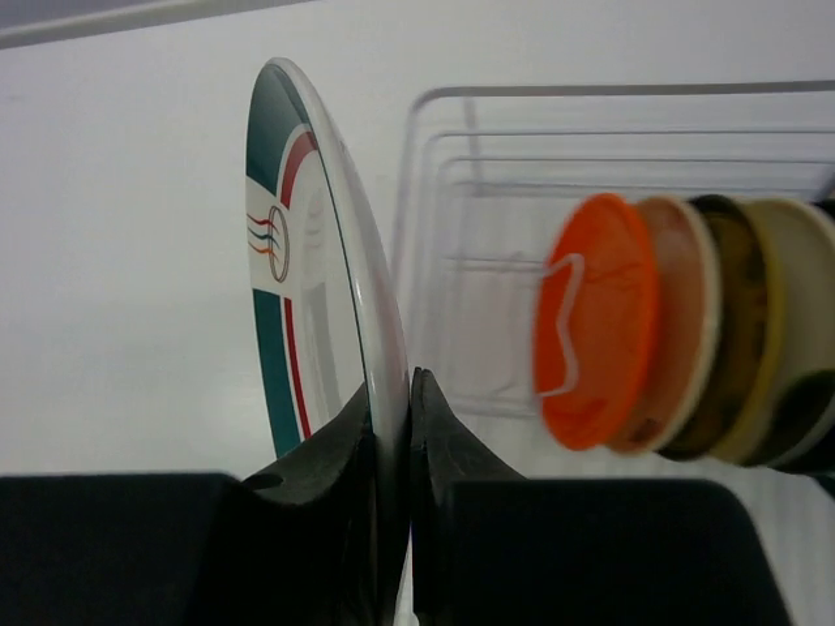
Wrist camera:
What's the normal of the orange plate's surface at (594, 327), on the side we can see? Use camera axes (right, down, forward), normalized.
x=-0.98, y=-0.06, z=-0.18
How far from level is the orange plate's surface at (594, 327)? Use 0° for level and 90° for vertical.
68°
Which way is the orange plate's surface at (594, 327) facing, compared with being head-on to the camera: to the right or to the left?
left
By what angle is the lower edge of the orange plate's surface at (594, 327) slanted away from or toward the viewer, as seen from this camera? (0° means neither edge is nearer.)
6° toward
